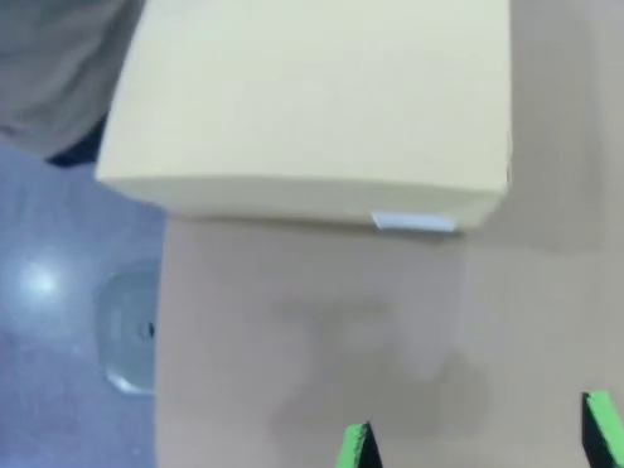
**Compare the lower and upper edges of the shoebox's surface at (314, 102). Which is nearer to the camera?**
The lower edge.

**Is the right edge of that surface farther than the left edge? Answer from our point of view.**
Nope.

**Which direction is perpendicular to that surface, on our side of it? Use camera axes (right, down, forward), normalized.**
(-0.15, -0.19, -0.97)

